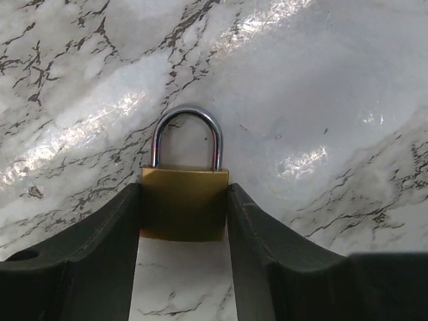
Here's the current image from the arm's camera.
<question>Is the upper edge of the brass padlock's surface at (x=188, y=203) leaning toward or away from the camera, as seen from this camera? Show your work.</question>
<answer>Normal (right, down, forward): [0.06, 0.20, -0.98]
Result: toward</answer>
